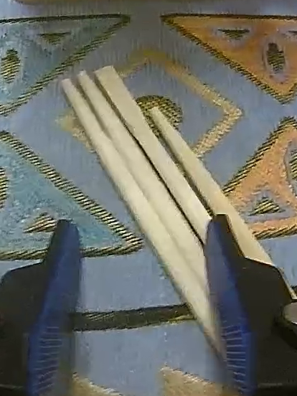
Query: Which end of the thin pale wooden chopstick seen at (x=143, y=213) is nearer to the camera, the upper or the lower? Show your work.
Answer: Ends: upper (x=64, y=78); lower (x=225, y=345)
Axis, lower to upper (right, down, forward): (-0.50, -0.83, 0.22)
Result: lower
